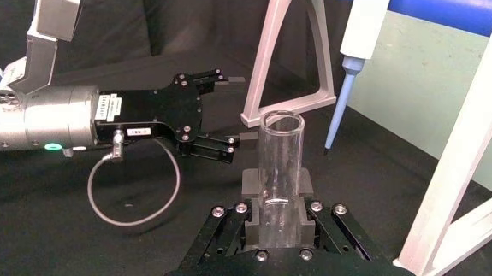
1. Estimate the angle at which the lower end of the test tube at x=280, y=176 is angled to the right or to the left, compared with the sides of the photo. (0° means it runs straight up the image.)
left by 2°
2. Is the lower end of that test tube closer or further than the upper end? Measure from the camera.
further
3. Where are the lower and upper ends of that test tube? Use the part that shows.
x=278, y=248 and x=282, y=110
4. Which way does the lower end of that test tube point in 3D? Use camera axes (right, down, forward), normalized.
x=-0.01, y=0.92, z=0.39
